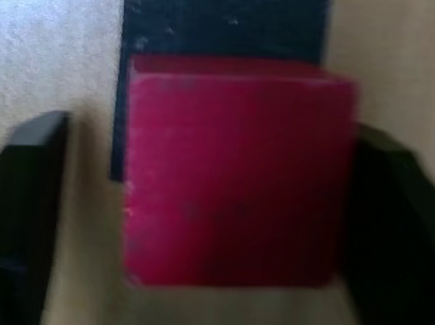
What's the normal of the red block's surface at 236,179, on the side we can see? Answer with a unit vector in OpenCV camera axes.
(0.11, 0.28, -0.96)
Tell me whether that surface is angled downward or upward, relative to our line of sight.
down
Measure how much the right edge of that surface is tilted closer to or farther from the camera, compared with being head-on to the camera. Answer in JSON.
{"direction": "farther", "degrees": 8}
